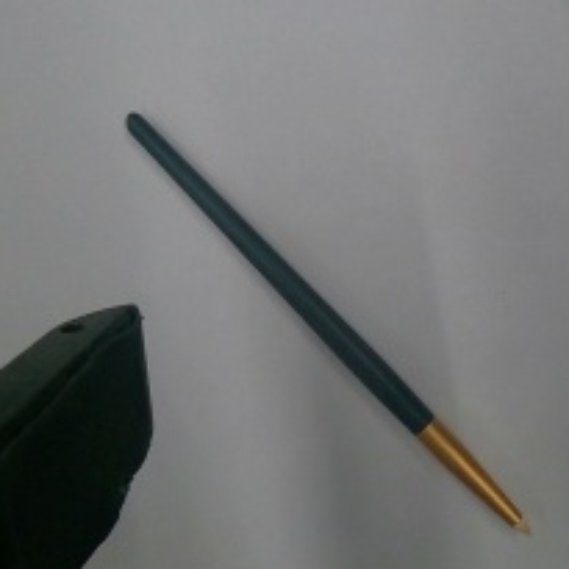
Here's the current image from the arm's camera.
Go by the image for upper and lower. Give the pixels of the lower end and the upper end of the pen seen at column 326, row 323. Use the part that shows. column 526, row 531 and column 127, row 116
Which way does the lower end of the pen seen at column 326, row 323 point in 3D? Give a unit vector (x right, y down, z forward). [0.69, 0.72, -0.09]
